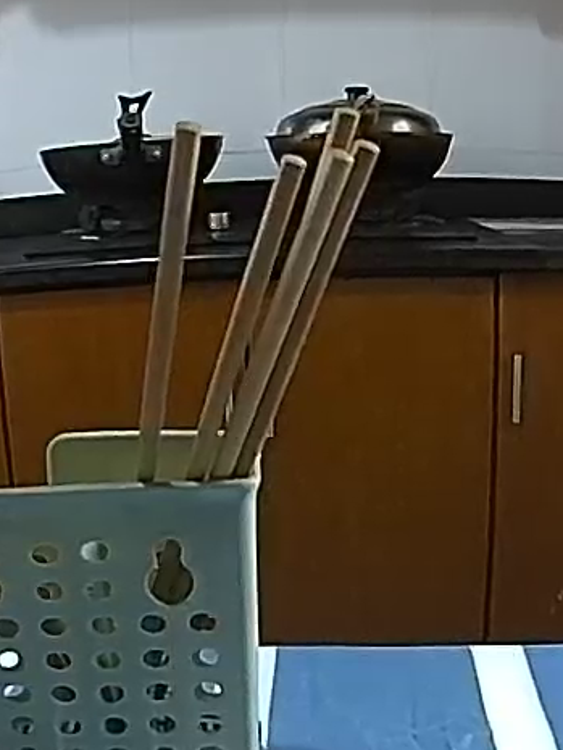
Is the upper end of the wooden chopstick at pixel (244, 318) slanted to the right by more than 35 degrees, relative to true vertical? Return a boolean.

false

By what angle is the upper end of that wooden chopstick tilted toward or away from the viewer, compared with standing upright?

24 degrees toward

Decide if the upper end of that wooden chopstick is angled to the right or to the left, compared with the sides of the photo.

right

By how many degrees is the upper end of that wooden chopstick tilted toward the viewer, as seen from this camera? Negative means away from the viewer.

31

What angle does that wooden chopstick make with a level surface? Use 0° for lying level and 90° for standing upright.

62 degrees

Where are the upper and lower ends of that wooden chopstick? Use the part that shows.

(296, 155) and (193, 481)

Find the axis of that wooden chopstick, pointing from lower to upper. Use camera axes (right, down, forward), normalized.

(0.28, -0.80, -0.53)

